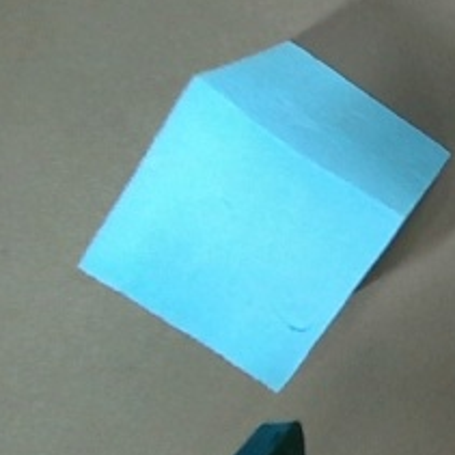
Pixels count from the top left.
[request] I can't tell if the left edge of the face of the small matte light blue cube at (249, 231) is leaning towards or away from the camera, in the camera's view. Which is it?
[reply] Away
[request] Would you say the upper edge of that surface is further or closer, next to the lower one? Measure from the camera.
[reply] Closer
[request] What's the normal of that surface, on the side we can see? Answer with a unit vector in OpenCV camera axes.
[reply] (-0.41, 0.35, -0.84)
